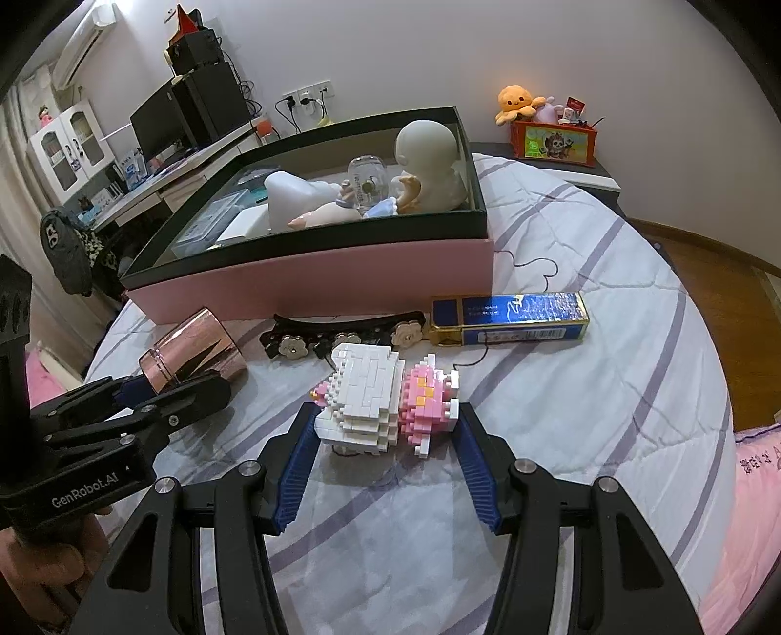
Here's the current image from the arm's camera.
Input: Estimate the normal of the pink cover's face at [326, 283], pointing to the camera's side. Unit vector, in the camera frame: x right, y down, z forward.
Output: [-0.13, 0.76, -0.63]
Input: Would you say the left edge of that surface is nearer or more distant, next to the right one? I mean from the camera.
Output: More distant
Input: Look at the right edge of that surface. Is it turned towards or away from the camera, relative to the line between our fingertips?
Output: Towards
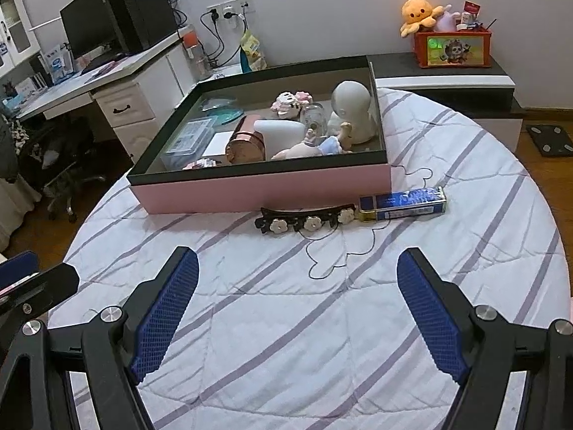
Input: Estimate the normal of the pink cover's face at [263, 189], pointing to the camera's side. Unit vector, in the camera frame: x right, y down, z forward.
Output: [-0.16, 0.74, -0.66]
